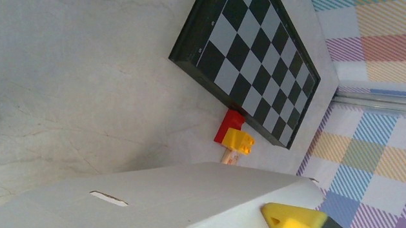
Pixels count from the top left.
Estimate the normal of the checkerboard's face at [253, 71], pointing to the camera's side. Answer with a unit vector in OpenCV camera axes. x=0.68, y=0.17, z=-0.71
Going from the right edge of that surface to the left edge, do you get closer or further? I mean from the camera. closer
